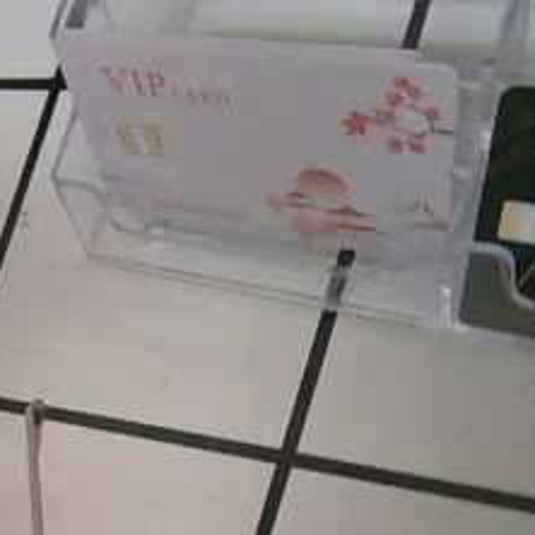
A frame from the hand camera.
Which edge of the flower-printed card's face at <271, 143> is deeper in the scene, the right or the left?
Left
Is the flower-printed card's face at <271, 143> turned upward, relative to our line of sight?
No
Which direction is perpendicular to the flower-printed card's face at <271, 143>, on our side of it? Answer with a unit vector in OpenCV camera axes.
[-0.36, 0.72, -0.59]
